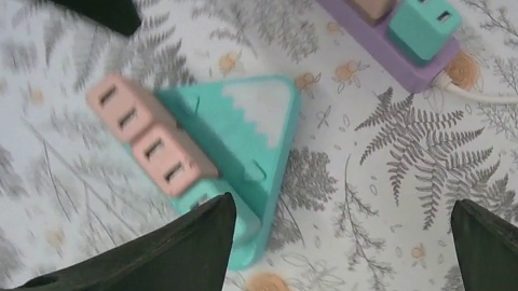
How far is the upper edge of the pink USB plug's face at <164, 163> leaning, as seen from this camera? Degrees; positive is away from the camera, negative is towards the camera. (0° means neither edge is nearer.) 6
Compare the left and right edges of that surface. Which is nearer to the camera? Right.
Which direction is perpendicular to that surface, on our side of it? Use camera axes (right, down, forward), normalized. [-0.18, -0.14, -0.97]
